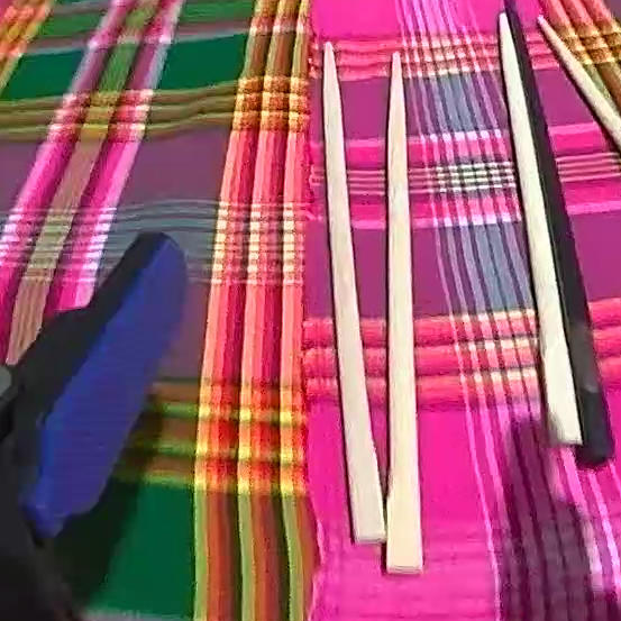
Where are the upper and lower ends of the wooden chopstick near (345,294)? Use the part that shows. (329,42) and (370,543)
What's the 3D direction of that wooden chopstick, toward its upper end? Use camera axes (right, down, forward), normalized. [-0.02, -0.81, 0.58]
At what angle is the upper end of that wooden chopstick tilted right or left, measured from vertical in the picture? 5 degrees left.
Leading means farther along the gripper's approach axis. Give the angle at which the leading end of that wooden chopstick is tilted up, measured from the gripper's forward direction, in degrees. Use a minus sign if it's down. 18
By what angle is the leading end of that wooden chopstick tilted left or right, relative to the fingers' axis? 8 degrees left.
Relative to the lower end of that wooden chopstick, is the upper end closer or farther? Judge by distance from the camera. Farther.
